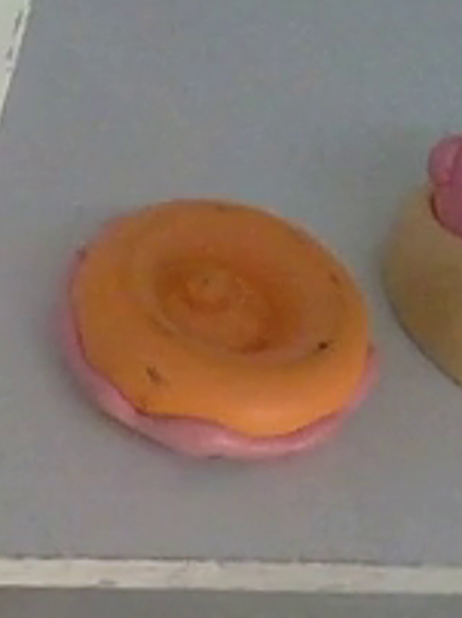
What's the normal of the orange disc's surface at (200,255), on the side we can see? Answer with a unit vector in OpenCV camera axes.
(0.31, -0.67, -0.67)

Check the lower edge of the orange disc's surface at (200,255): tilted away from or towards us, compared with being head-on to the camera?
Towards us.

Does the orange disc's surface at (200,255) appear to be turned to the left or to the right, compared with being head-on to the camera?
To the right.

